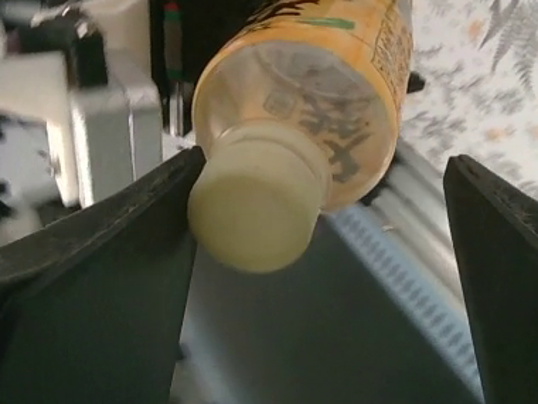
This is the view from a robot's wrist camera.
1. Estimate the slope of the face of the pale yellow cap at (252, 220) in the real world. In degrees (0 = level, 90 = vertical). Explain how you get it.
Normal (right, down, forward): [-0.15, 0.42, -0.90]
Up: [-0.80, 0.09, -0.60]
Result: 46°
